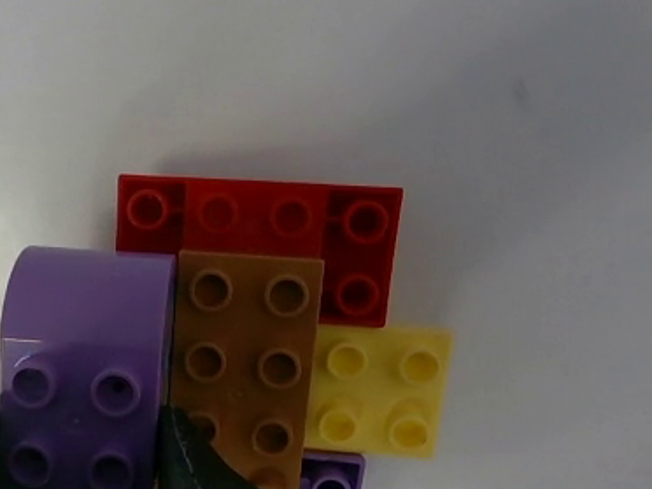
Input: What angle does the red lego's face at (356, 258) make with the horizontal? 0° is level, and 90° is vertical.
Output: 7°
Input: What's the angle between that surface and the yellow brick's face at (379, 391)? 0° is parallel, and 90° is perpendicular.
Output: 6°
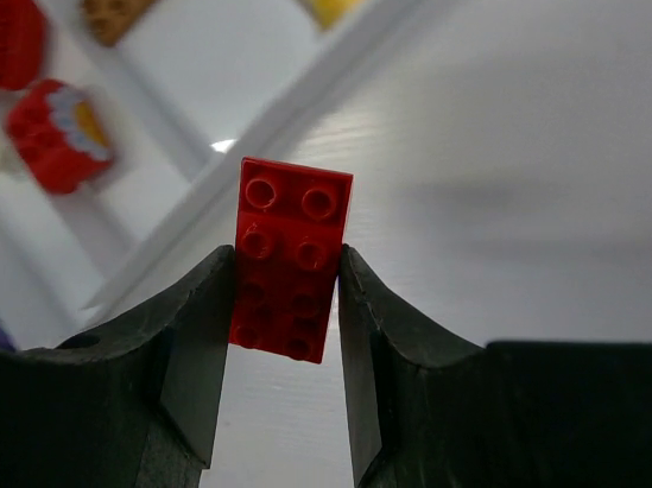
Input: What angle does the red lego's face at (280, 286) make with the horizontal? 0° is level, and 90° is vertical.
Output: 20°
